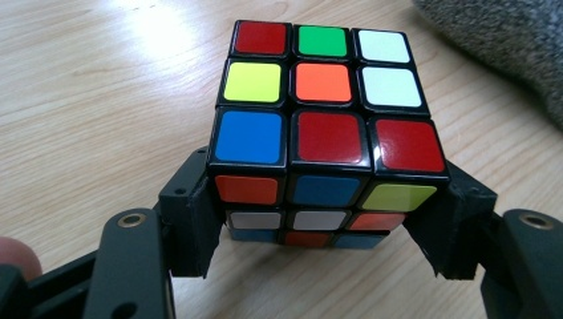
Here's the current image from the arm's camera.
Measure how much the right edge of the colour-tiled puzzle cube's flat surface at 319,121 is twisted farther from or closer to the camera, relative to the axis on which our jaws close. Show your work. Normal (right, down, forward): [0.04, -0.52, -0.85]
Line between the fingertips: [1.00, 0.00, 0.00]
Result: Farther from the camera by 2 degrees.
